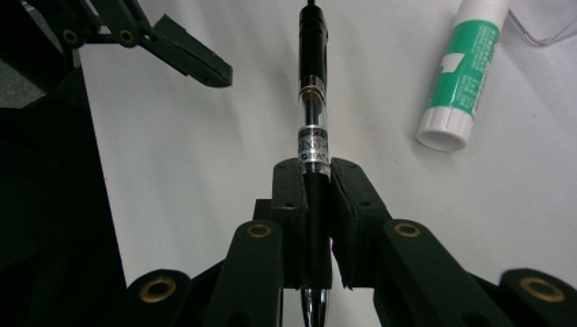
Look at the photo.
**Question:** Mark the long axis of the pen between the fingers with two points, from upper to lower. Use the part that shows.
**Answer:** <311, 0> and <318, 326>

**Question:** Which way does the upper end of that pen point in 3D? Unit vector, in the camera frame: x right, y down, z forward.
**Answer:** [0.01, -0.95, 0.30]

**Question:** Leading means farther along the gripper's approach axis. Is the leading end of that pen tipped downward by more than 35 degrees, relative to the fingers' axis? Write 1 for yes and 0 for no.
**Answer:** 0

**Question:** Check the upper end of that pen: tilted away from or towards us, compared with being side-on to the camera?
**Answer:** away from us

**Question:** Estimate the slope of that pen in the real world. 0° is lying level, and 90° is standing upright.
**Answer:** 3 degrees

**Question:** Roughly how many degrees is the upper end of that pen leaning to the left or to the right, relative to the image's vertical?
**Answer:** to the left by 1 degree

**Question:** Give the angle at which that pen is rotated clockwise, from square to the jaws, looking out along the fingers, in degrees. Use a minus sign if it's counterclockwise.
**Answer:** 0

